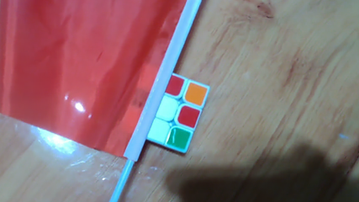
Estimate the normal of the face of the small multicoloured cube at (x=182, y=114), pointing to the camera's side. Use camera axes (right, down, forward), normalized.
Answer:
x=0.14, y=-0.09, z=-0.99
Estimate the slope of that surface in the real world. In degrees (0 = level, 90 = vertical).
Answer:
2 degrees
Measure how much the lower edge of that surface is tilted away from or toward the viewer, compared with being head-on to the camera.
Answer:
Toward the viewer by 3 degrees
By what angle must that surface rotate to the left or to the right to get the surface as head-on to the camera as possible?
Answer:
Turn it to the left by 8 degrees
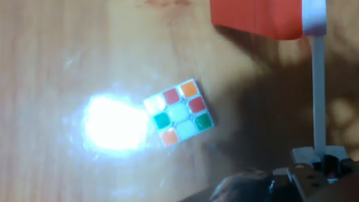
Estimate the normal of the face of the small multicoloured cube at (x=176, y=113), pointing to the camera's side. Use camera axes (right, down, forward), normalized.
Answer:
x=0.03, y=-0.04, z=-1.00
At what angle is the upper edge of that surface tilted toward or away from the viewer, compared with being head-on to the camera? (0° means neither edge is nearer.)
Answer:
0 degrees
